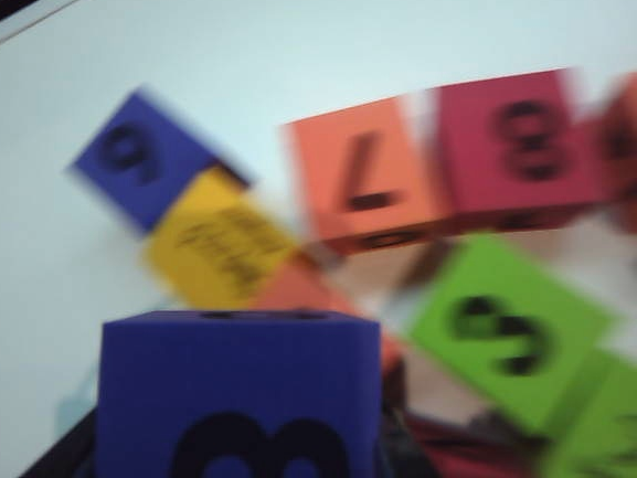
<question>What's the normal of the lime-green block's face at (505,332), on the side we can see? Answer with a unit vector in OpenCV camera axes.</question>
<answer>x=-0.16, y=-0.16, z=-0.97</answer>
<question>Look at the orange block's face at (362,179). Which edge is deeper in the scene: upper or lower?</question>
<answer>the upper edge</answer>
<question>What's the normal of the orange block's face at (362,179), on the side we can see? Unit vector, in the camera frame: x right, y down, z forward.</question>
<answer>x=-0.17, y=-0.16, z=-0.97</answer>
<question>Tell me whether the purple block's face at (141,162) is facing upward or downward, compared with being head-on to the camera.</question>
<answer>upward</answer>
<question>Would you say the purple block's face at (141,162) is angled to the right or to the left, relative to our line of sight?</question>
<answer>to the left</answer>
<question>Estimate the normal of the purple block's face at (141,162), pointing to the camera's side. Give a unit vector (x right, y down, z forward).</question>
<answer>x=-0.17, y=-0.16, z=-0.97</answer>
